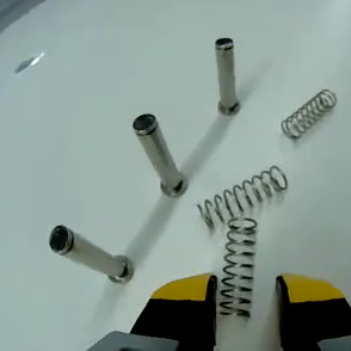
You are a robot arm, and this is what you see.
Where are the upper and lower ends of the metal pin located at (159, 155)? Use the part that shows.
(141, 115) and (179, 195)
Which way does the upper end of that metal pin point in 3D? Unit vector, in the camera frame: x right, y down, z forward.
x=-0.23, y=-0.50, z=-0.83
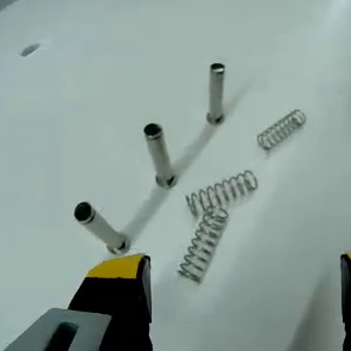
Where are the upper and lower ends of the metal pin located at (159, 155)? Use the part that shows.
(151, 123) and (169, 187)
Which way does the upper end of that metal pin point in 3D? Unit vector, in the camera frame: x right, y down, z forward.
x=-0.12, y=-0.52, z=-0.85
